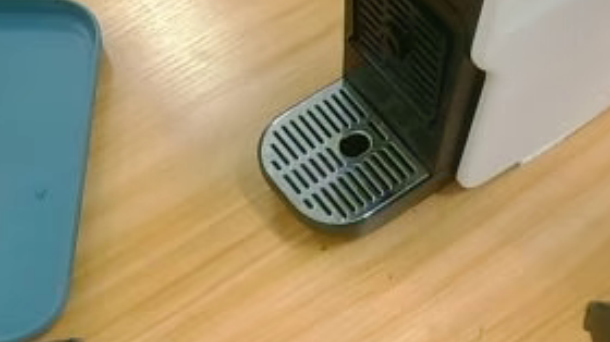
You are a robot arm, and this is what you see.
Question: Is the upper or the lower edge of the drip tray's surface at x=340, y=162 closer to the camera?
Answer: the lower edge

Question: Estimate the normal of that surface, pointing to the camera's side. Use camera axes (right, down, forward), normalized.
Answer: (-0.01, -0.59, -0.81)

